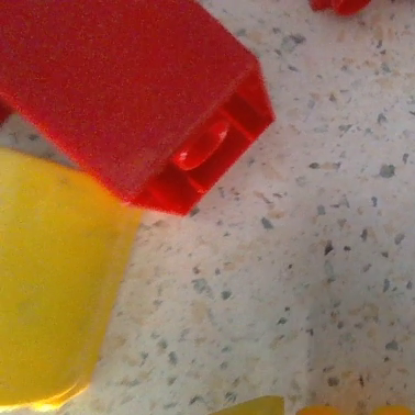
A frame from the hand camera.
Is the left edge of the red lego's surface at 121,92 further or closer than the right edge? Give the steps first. Normal (right, down, forward): [-0.22, -0.08, -0.97]
Result: Further.
